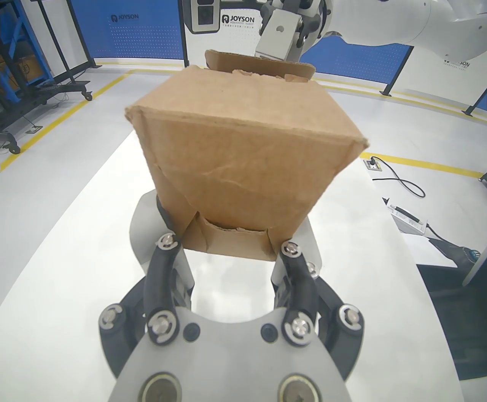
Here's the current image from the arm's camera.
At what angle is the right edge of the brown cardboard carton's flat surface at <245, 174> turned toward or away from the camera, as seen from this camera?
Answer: 4 degrees toward
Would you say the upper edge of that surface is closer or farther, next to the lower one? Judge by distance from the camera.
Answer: Closer
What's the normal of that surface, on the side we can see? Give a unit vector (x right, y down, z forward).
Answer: x=-0.06, y=0.68, z=-0.73
